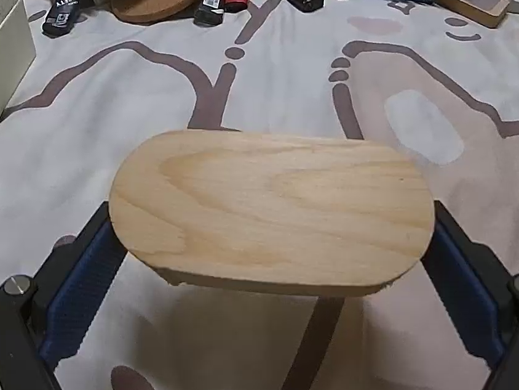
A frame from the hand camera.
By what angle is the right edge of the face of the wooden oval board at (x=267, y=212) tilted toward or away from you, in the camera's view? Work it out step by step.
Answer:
Normal (right, down, forward): x=-0.03, y=-0.37, z=-0.93
Result: 1° toward me
